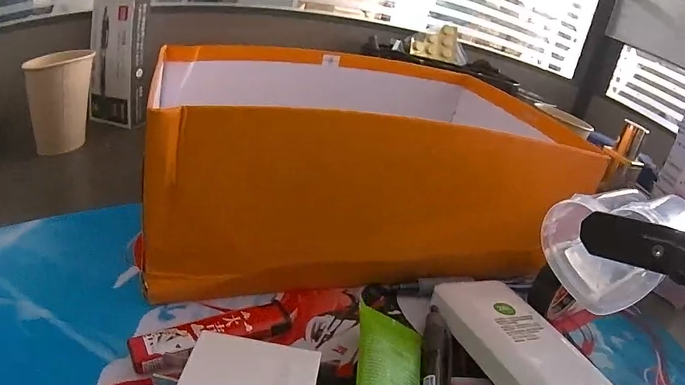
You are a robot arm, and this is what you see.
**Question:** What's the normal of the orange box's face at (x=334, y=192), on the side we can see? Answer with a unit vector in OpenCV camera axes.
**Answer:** [0.31, 0.44, -0.84]

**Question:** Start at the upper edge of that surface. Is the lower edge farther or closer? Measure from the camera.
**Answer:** Farther

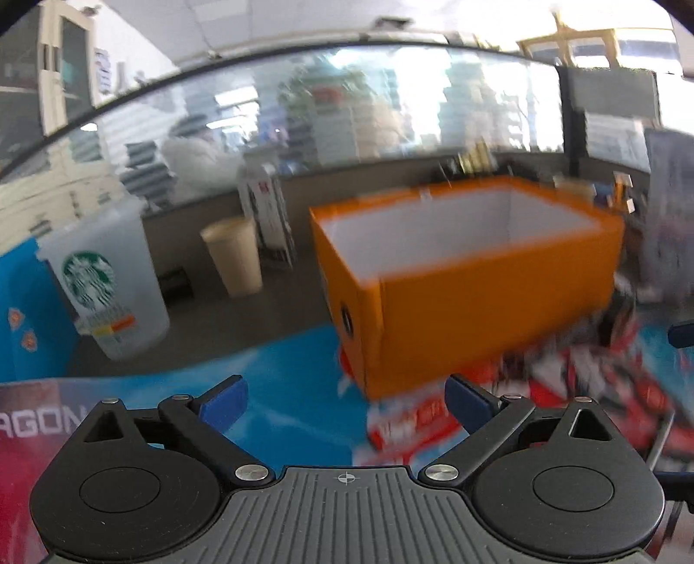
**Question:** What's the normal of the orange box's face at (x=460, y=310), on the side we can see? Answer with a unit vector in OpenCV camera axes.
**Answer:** [0.22, 0.40, -0.89]

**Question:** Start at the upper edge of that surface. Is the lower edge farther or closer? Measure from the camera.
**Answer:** Farther

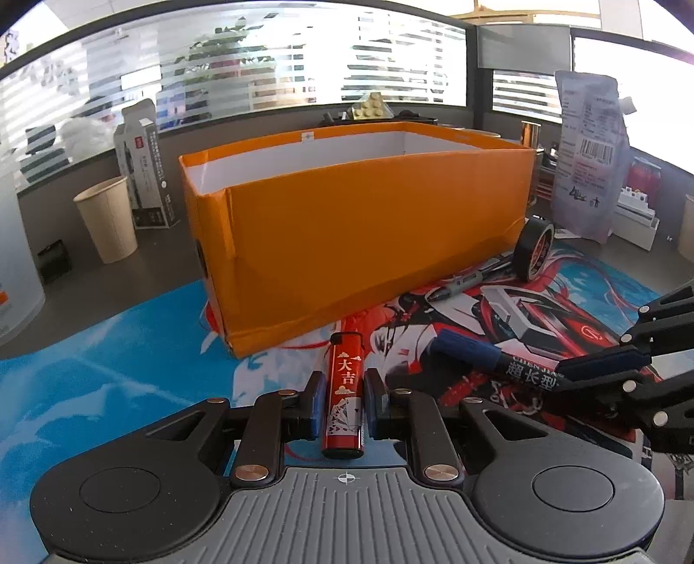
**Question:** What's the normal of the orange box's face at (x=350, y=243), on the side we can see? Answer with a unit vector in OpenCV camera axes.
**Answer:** [0.49, 0.44, -0.75]

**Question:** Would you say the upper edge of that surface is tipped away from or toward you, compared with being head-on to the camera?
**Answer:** Toward

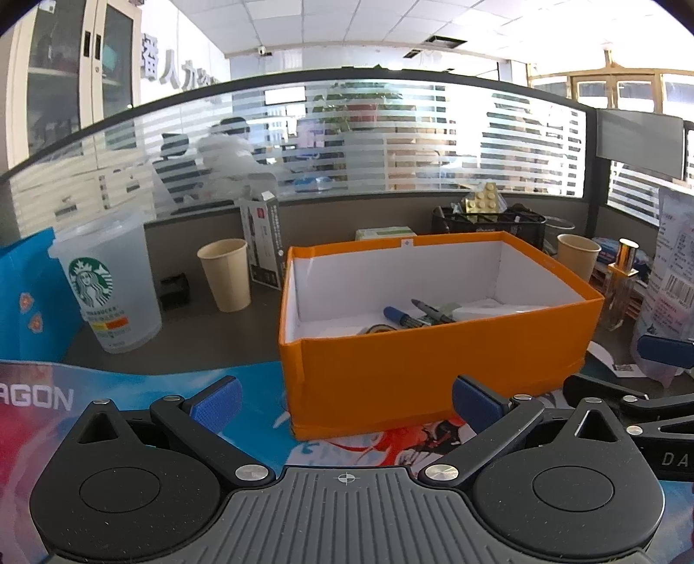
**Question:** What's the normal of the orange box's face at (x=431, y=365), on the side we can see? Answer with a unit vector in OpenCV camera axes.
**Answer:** [0.09, 0.40, -0.91]

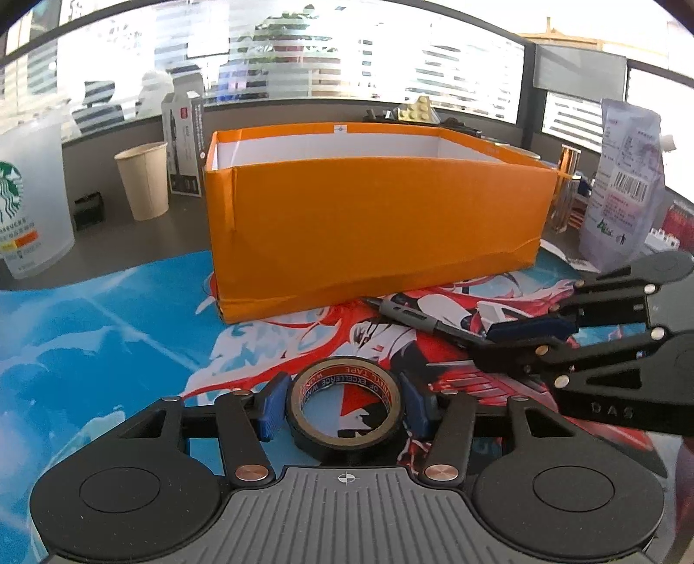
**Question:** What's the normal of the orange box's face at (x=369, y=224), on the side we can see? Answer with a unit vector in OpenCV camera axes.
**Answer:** [0.32, 0.52, -0.79]

